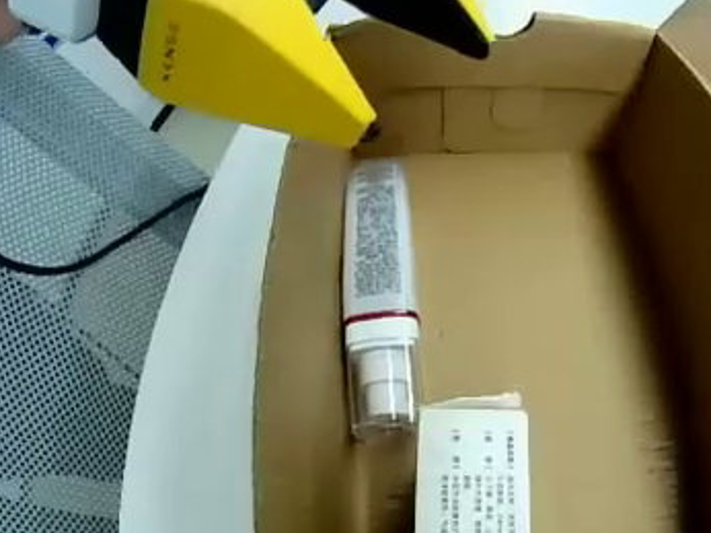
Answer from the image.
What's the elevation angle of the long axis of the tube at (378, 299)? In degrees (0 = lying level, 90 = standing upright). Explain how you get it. Ends: upper (378, 161); lower (385, 438)
Axis, lower to upper (right, down, forward): (0.00, -0.87, 0.49)
Up: (-0.20, -0.54, -0.82)
Result: 4°
